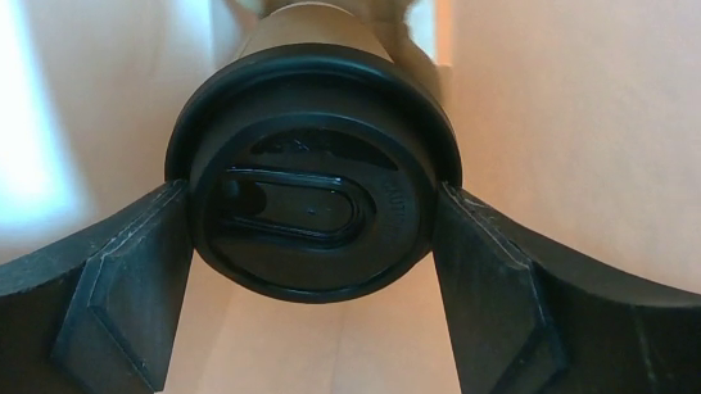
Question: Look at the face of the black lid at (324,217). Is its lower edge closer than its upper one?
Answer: No

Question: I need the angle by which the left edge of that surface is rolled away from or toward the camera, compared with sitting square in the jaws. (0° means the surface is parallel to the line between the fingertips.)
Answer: Away by 3°

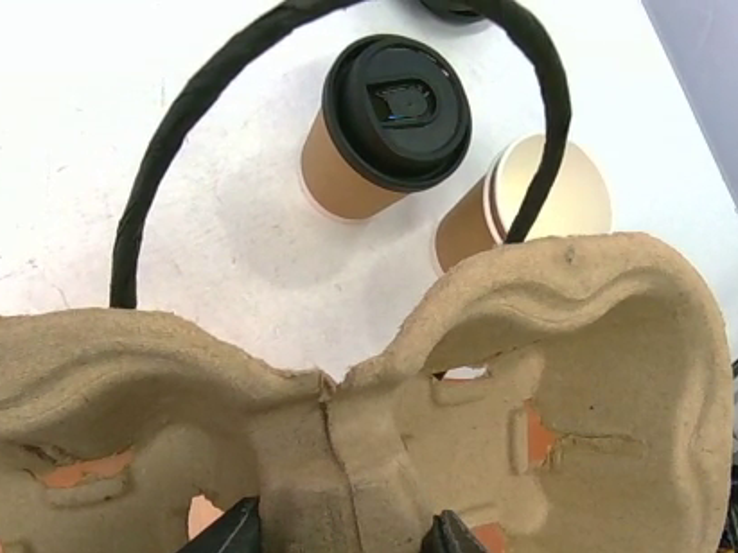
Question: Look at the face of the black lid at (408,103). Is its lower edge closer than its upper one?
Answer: Yes

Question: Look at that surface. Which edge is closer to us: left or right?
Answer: Left

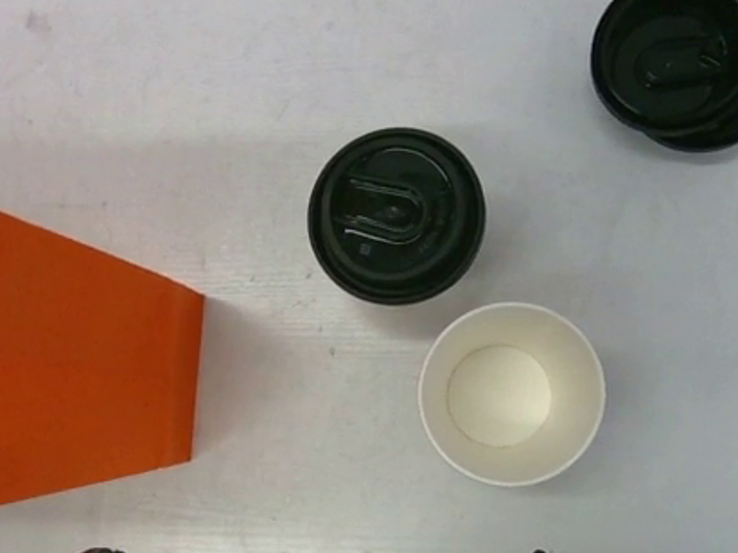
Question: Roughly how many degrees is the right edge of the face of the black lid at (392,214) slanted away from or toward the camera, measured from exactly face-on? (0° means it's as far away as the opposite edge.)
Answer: Toward by 8°

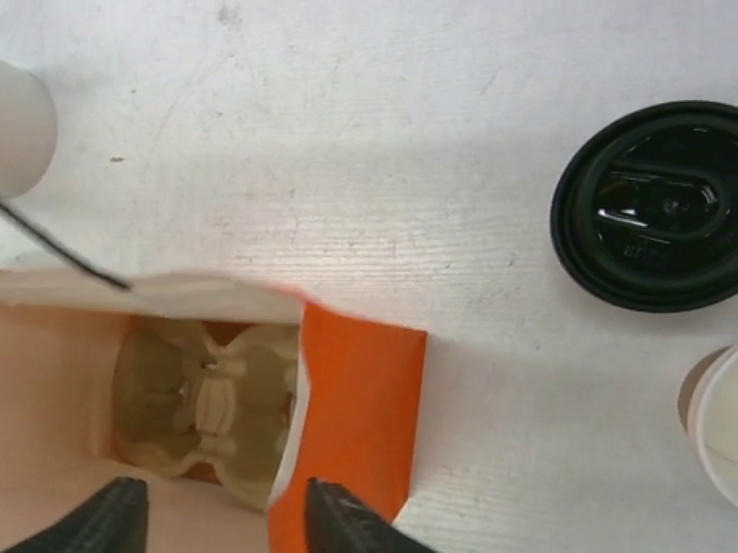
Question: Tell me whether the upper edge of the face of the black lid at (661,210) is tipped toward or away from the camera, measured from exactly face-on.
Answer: Away

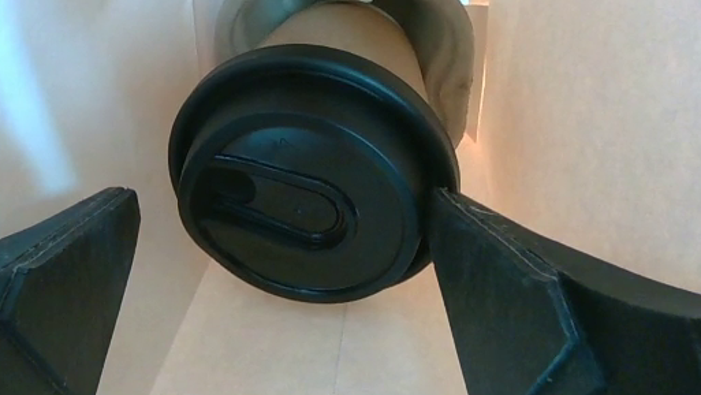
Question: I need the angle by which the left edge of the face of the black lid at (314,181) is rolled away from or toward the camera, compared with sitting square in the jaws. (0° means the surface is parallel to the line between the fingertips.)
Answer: Away by 16°

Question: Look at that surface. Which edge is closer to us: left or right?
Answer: Right

